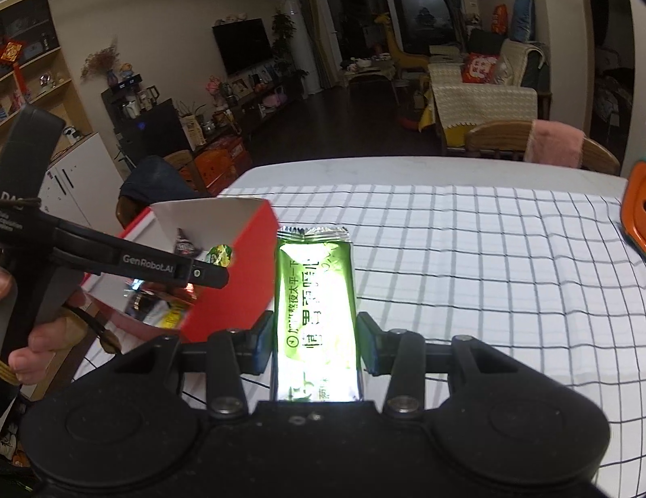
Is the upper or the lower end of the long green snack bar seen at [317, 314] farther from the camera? Upper.
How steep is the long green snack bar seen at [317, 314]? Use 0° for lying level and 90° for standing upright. 13°.
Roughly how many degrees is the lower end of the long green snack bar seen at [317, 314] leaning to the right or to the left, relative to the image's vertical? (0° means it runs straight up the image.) 5° right.
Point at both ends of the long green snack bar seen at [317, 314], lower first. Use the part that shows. [324, 402] and [310, 226]
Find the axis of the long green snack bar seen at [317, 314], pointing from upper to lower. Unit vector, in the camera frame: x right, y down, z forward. [0.08, 0.80, -0.59]
